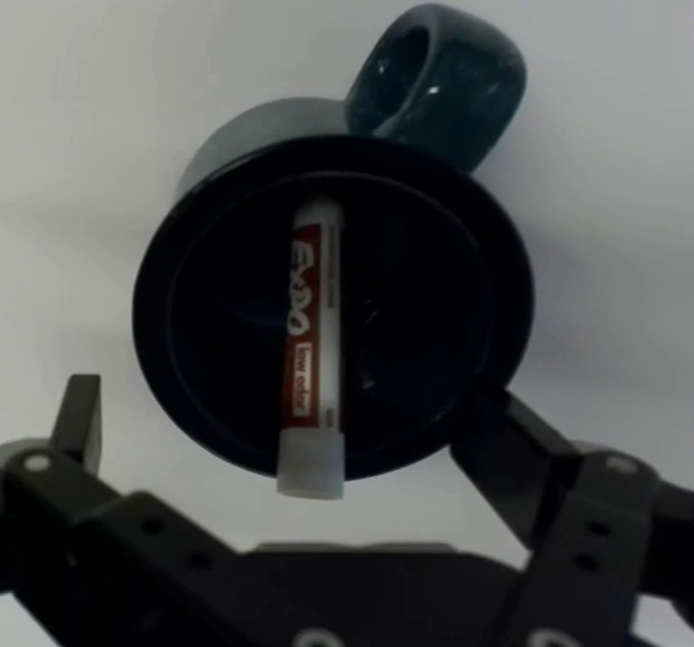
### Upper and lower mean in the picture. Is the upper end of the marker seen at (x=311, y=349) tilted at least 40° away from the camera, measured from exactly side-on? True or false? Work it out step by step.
Ends: upper (x=314, y=201); lower (x=309, y=499)
Axis, lower to upper (right, down, forward): x=0.00, y=-0.93, z=0.37
Result: false

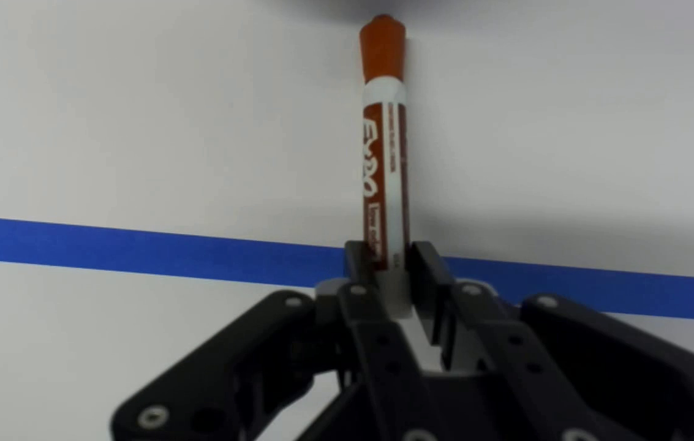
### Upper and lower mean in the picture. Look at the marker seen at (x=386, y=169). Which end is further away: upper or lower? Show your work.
Ends: lower (x=391, y=313); upper (x=381, y=15)
Axis, upper to lower (right, down, forward): x=0.02, y=0.99, z=-0.17
Result: upper

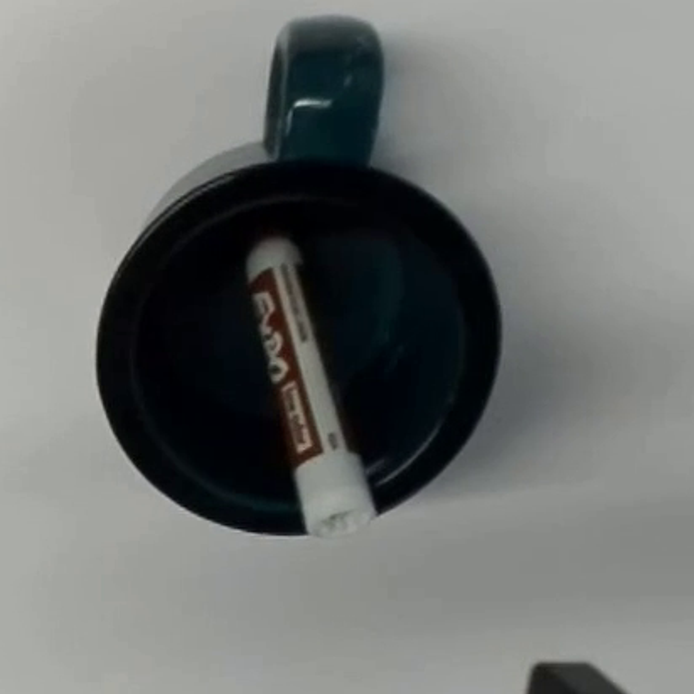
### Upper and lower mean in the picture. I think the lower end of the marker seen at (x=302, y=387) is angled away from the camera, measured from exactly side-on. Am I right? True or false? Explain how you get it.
Ends: lower (x=340, y=531); upper (x=263, y=241)
Axis, upper to lower (right, down, forward): x=0.25, y=0.83, z=-0.49
Result: false

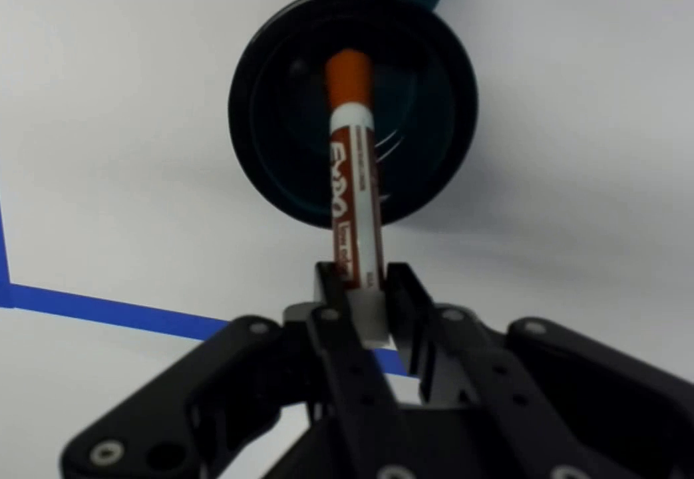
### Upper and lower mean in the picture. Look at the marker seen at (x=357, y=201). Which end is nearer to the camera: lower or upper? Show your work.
Ends: upper (x=346, y=49); lower (x=368, y=347)
Axis, lower to upper (right, down, forward): x=-0.06, y=-0.92, z=0.39
Result: lower

